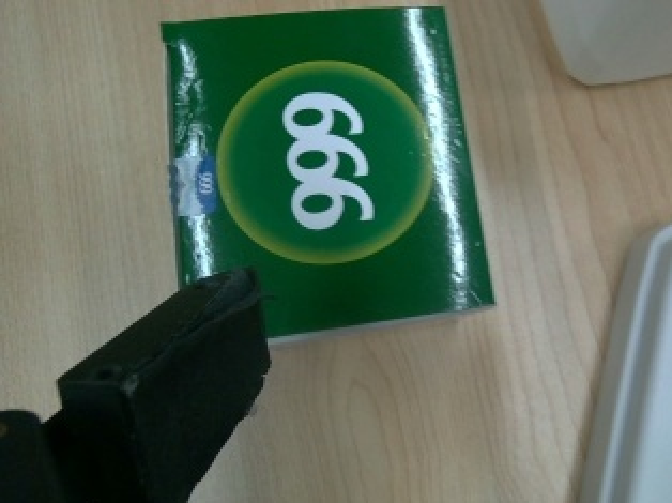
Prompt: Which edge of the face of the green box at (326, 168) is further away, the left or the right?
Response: the left edge

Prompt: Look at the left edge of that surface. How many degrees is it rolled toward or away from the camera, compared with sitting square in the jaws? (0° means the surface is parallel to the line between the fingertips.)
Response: toward the camera by 5°

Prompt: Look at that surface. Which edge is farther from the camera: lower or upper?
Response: the upper edge

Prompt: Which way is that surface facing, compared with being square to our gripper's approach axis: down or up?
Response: up

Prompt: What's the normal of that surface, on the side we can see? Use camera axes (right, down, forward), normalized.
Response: (-0.14, -0.18, -0.97)

